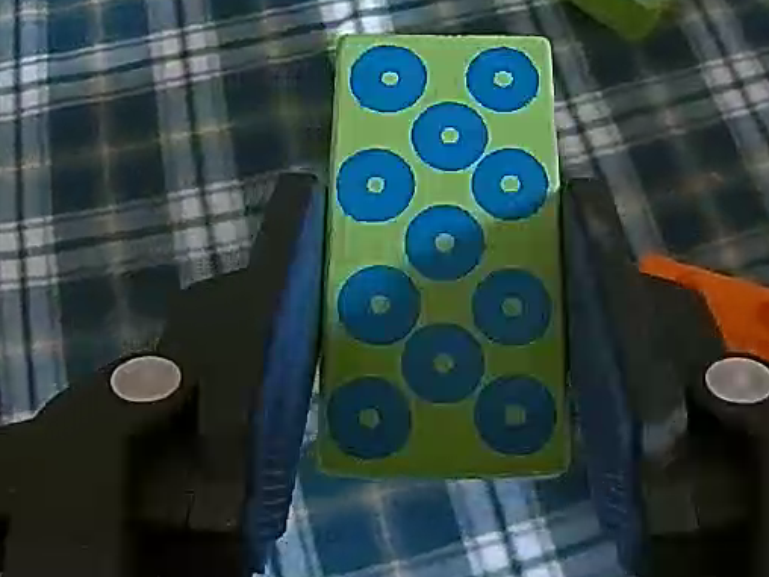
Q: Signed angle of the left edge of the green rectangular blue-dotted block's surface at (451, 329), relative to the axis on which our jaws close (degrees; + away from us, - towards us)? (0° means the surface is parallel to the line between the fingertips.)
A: 0
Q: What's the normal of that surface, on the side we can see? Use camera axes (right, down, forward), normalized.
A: x=-0.03, y=-0.18, z=-0.98
